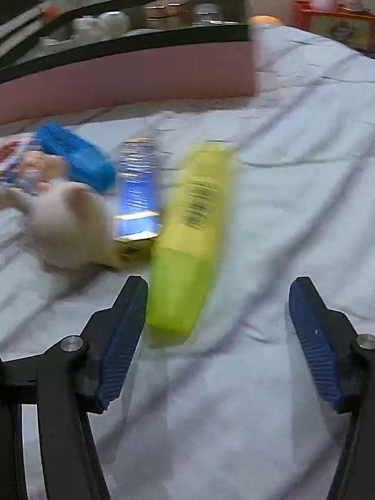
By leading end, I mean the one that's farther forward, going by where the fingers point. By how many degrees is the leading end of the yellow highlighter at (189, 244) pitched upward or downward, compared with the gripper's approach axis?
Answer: 41 degrees up
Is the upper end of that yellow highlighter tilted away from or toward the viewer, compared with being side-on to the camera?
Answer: away
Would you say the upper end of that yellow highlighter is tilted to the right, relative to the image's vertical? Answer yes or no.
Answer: yes
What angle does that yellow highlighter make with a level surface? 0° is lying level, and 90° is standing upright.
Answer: 7 degrees
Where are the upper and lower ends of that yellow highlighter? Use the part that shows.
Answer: (216, 141) and (163, 348)
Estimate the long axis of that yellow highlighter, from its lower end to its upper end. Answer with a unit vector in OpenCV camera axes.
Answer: [0.23, -0.88, 0.41]
